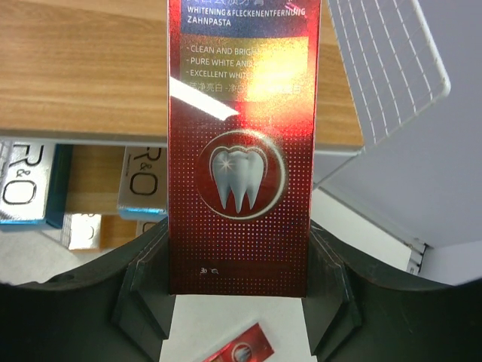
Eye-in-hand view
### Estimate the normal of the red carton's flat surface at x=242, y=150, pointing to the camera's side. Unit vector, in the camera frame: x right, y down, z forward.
[0.01, 0.08, -1.00]

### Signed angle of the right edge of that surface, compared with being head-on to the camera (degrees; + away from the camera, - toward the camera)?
1

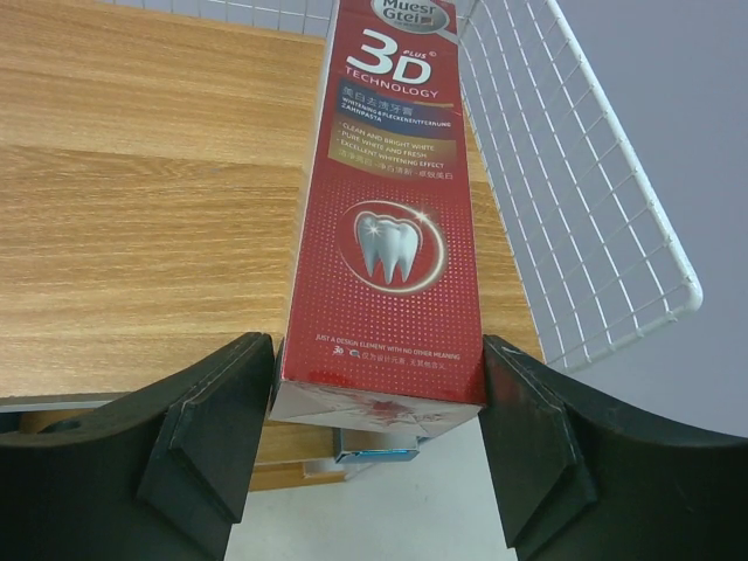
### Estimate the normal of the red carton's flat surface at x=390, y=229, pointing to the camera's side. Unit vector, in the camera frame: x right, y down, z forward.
[0.21, -0.44, -0.88]

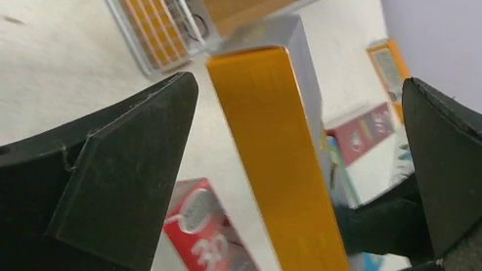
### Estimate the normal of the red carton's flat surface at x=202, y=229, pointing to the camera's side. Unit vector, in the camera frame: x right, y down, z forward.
[0.71, -0.14, -0.69]

